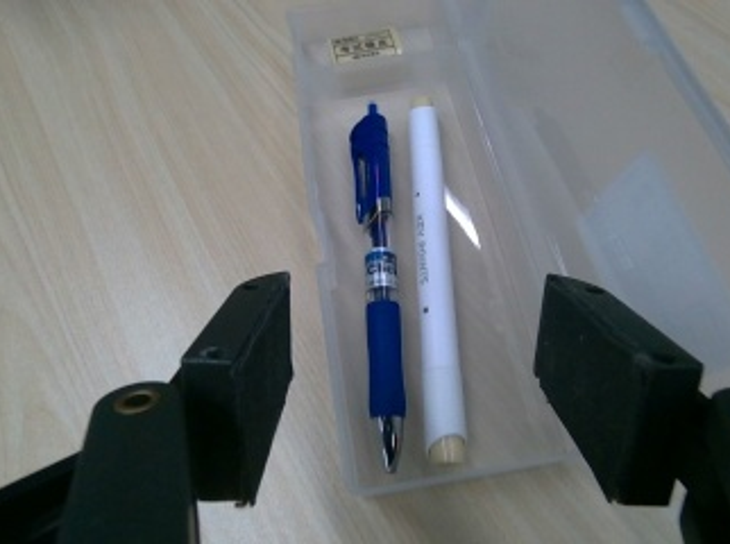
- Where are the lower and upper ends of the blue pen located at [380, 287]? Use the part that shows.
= [393, 472] and [368, 105]
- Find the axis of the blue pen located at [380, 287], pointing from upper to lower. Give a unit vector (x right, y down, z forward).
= (0.05, 0.89, -0.46)
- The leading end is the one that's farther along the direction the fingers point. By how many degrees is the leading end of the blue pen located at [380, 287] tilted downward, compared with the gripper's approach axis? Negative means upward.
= -45
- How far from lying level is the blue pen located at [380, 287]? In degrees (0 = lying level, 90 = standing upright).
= 1 degree
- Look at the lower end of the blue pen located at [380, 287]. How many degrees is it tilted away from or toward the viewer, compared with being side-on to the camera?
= toward by 29 degrees
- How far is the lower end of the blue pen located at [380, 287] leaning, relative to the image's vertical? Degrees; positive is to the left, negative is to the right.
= -4
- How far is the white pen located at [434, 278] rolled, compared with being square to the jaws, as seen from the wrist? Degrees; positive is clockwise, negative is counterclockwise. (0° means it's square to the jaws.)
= -1
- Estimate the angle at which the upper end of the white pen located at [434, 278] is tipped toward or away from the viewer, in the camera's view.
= away by 29 degrees
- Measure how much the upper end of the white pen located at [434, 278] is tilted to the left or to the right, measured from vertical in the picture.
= left by 4 degrees
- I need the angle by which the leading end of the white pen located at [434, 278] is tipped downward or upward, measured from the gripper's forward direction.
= up by 46 degrees
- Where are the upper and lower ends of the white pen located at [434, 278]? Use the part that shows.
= [420, 96] and [448, 463]
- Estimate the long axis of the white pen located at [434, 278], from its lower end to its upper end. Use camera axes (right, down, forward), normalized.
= (-0.01, -0.89, 0.45)
